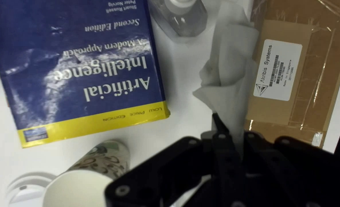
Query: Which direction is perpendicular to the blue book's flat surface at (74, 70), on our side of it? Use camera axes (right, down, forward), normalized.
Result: x=0.09, y=0.16, z=-0.98
